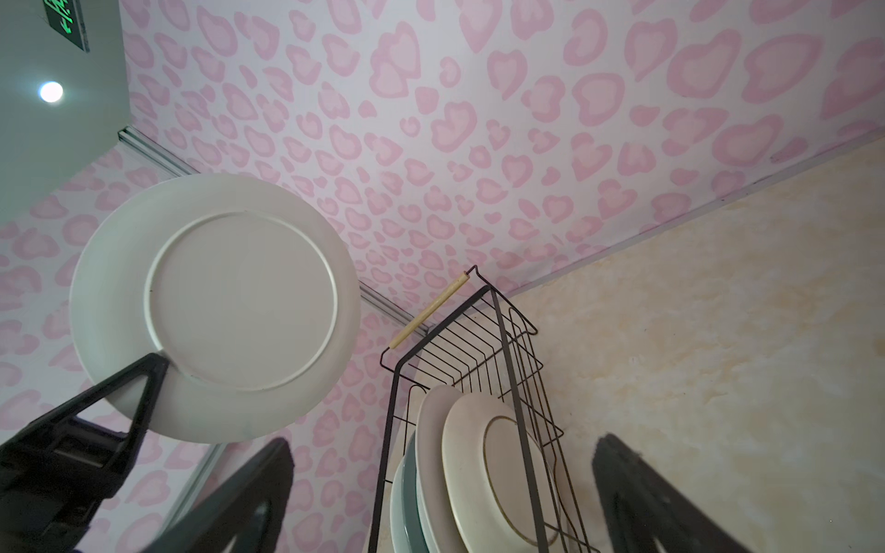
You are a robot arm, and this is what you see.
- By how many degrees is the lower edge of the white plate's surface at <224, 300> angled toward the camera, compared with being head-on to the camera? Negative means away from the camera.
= 2
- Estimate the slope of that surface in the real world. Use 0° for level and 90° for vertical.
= 79 degrees.
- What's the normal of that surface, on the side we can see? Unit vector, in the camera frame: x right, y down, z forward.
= x=0.67, y=-0.09, z=-0.73
